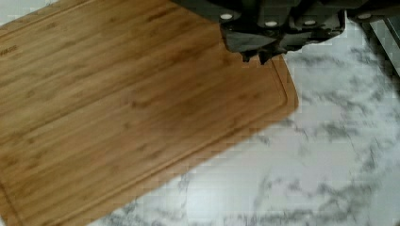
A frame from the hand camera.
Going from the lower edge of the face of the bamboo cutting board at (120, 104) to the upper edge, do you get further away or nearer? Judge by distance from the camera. Further away
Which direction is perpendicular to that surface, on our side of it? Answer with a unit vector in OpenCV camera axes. (0.03, -0.19, -0.98)
